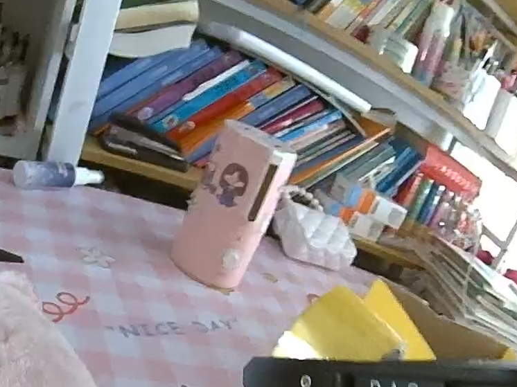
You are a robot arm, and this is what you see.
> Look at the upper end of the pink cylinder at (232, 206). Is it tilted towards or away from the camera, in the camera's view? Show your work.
Ends: upper (263, 132); lower (197, 280)
Axis, lower to upper (right, down, forward): x=0.43, y=-0.87, z=-0.24
Result: towards the camera
